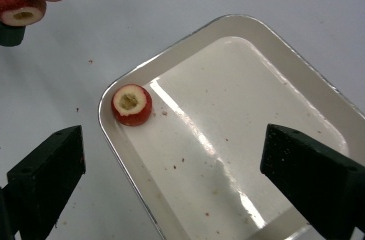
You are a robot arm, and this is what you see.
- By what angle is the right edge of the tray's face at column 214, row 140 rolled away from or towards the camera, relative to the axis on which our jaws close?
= 8 degrees towards.
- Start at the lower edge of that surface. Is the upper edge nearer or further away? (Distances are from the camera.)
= Further away.
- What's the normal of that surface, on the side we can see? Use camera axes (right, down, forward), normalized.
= [0.00, -0.30, -0.95]
